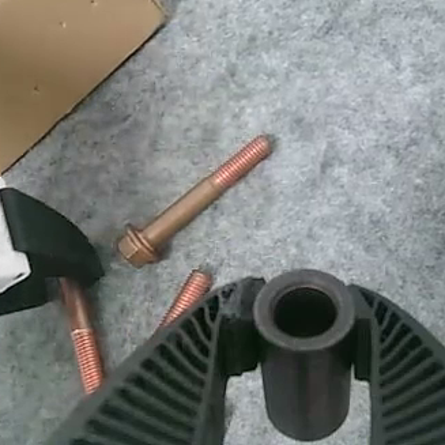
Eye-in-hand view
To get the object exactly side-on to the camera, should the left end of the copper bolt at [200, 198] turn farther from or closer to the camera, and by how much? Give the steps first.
Ends: left [125, 259]; right [270, 140]
Axis, right to left (right, down, forward): [-0.76, 0.65, 0.04]
Result: turn it closer to the camera by 2°
